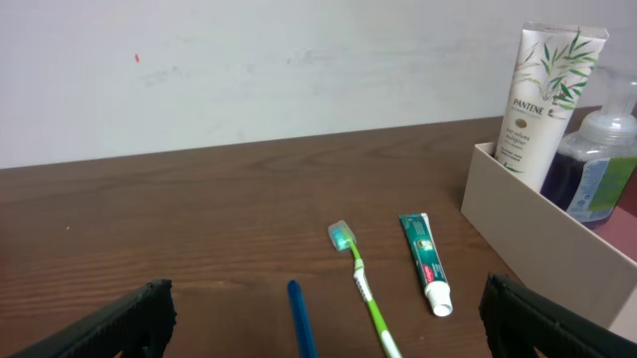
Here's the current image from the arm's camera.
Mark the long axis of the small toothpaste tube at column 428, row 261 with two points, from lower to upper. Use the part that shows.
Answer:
column 446, row 315 and column 411, row 212
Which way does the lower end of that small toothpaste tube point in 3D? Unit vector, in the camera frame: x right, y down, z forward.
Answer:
(-0.04, 0.52, -0.86)
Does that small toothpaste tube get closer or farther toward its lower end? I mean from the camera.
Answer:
Closer
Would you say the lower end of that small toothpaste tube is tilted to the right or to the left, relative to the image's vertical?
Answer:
Right
